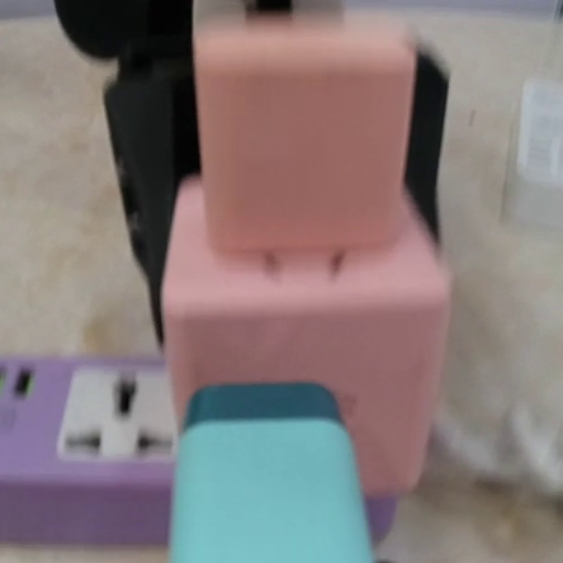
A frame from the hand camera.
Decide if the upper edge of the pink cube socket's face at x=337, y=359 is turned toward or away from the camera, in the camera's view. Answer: Toward the camera.
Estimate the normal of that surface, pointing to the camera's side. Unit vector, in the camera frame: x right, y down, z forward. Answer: x=0.06, y=0.52, z=-0.85
